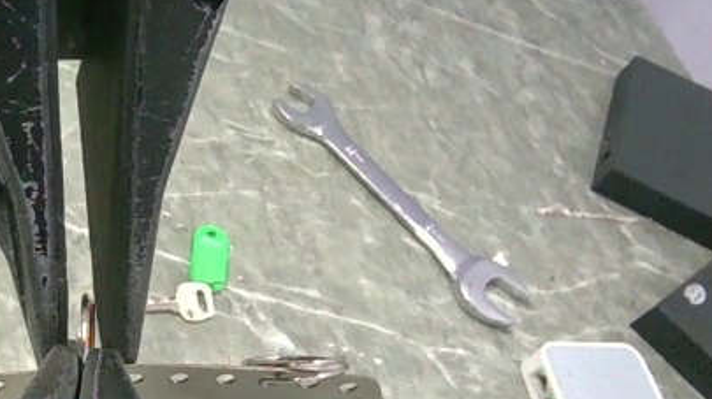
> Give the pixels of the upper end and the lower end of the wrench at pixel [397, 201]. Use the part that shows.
[286, 89] and [516, 322]
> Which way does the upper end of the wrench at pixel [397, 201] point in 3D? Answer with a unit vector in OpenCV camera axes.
[-0.65, -0.71, 0.27]
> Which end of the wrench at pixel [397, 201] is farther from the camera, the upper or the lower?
Upper.
